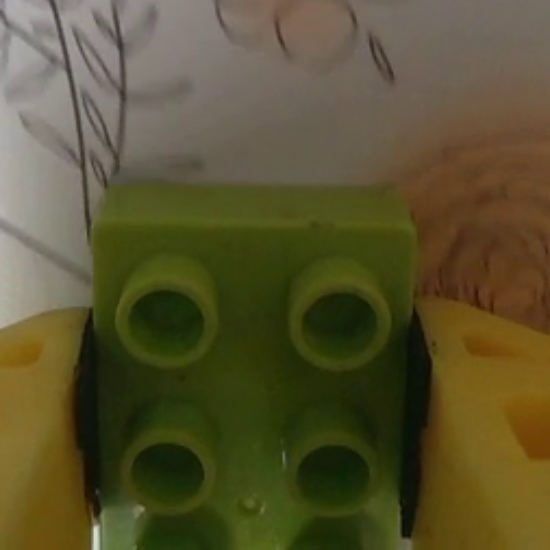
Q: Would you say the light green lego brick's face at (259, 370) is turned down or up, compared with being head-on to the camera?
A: down
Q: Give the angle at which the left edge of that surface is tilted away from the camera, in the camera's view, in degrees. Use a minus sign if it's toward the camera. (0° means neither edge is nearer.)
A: -2
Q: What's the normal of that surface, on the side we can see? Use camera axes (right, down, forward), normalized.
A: (0.04, 0.42, -0.91)
